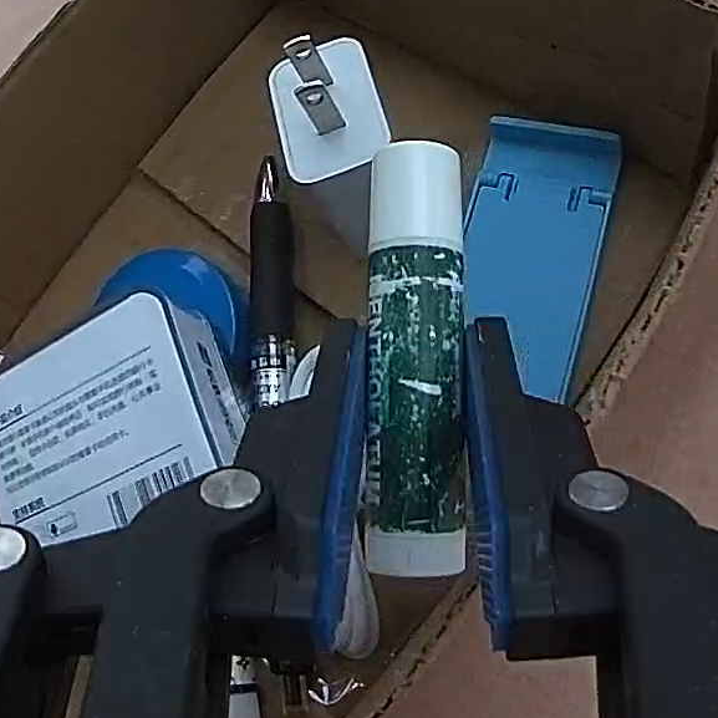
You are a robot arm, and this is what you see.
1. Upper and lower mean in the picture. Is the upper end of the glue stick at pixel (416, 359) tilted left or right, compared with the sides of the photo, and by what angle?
0 deg
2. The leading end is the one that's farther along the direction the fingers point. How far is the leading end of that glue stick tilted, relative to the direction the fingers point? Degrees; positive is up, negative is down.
49
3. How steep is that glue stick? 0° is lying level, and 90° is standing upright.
4 deg
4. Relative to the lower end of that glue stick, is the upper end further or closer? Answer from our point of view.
further
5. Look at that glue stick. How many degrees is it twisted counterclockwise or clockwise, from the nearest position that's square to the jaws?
0 deg
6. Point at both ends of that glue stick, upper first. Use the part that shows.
(416, 141) and (416, 576)
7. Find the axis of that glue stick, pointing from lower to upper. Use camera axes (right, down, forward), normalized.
[0.02, -0.99, 0.17]
